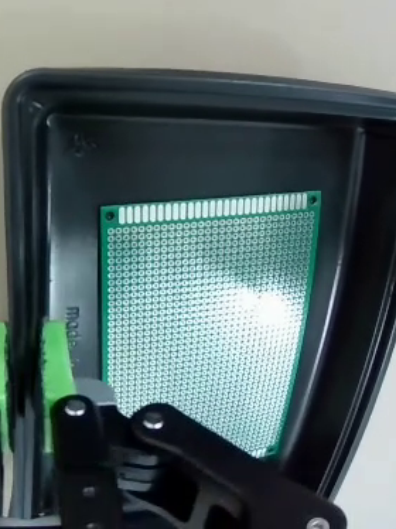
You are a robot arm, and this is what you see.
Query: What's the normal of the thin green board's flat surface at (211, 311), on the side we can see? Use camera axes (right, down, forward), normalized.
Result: [0.34, 0.37, -0.86]
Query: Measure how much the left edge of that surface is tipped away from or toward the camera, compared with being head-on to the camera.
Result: Toward the camera by 24 deg
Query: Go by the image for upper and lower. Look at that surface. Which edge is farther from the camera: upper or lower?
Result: The lower edge
